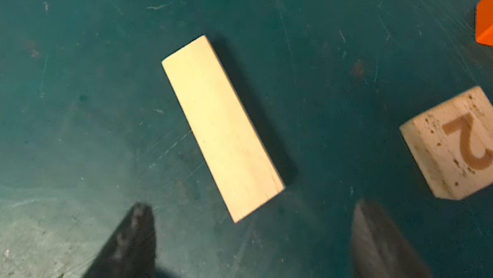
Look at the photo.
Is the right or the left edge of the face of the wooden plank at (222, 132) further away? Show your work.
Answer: Normal (right, down, forward): (-0.12, -0.10, -0.99)
Result: left
